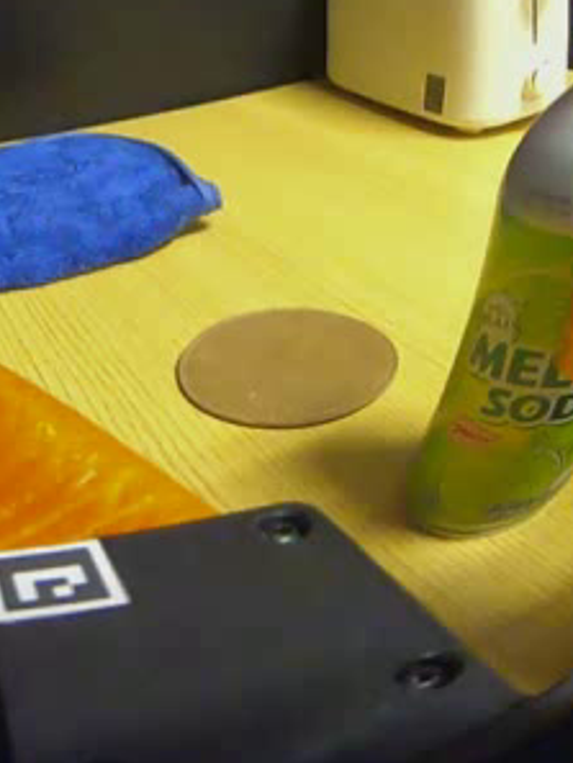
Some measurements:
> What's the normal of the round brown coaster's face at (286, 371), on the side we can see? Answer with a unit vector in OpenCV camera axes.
(0.10, -0.77, -0.64)
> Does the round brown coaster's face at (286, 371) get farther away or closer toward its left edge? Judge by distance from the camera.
closer
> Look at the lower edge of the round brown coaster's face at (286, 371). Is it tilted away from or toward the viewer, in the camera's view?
toward
